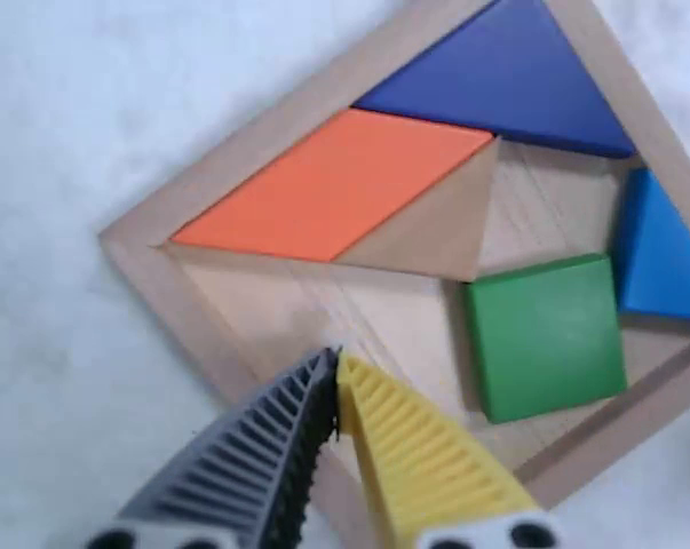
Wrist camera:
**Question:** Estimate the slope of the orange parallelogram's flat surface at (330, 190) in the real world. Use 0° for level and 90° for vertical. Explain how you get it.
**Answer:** Normal (right, down, forward): (0.05, 0.09, -0.99)
Up: (0.04, 0.06, -1.00)
Result: 2 deg

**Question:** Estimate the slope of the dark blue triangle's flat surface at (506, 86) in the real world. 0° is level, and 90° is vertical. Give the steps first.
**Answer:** Normal (right, down, forward): (0.05, 0.08, -1.00)
Up: (0.04, 0.06, -1.00)
Result: 1 deg

